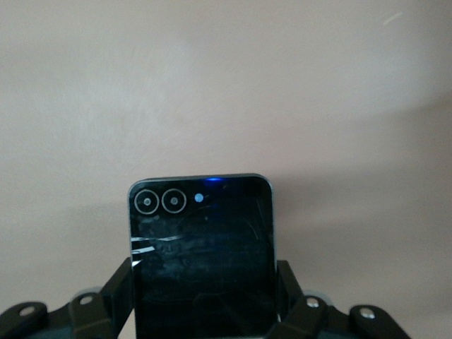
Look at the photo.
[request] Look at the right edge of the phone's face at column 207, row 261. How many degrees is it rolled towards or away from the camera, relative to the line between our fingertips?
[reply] Away from the camera by 1 deg.
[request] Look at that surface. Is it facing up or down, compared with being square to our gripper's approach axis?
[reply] Up.
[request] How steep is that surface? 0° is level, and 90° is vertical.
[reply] 6 deg.
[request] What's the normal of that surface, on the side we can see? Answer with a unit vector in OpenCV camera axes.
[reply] [0.02, -0.03, -1.00]
